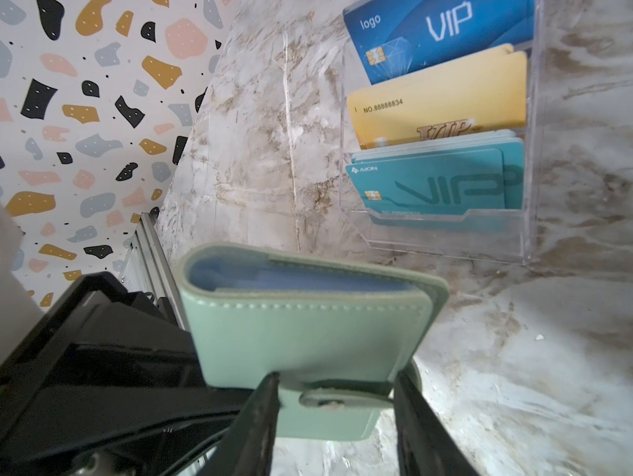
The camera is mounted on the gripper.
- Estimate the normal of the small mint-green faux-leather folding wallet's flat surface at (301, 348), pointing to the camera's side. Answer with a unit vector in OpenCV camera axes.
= x=-0.06, y=0.62, z=-0.78
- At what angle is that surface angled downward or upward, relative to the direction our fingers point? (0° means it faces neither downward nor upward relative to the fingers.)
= Down by 11°.
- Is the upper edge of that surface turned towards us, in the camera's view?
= Yes.
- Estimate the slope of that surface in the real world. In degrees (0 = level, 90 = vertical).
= 58°.
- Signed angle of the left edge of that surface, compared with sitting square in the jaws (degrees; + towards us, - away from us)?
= -1
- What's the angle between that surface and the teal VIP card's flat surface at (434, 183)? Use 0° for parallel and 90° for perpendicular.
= 33°.
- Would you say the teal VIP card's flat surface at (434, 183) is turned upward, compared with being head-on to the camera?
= No.
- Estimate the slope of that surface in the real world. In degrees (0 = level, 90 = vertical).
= 61°.
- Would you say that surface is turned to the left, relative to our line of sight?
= Yes.
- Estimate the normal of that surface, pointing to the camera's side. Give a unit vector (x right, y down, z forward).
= x=-0.46, y=0.79, z=-0.40
